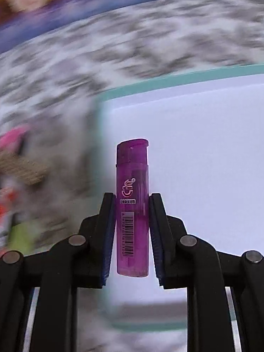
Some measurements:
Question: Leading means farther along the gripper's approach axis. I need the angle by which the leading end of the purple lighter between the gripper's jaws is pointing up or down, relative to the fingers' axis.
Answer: up by 57 deg

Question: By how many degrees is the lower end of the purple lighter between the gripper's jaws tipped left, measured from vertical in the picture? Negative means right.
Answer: -2

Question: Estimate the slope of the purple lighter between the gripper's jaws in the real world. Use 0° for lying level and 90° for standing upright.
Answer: 10 deg

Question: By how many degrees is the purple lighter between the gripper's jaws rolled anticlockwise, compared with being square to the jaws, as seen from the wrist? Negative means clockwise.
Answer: 3

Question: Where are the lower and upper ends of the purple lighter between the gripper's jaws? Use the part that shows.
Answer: x=135, y=277 and x=129, y=139

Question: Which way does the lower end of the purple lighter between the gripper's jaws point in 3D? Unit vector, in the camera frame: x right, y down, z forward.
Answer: [0.04, 0.99, -0.15]

